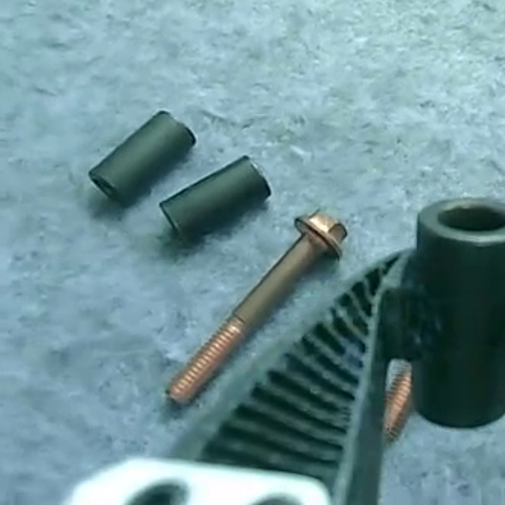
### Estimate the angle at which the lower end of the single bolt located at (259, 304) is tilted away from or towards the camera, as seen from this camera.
towards by 6°

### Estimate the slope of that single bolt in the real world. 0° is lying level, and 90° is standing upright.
6°

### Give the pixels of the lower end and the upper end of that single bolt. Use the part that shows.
(172, 403) and (335, 217)

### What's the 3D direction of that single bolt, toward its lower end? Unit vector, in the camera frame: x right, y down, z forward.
(-0.65, 0.75, -0.15)

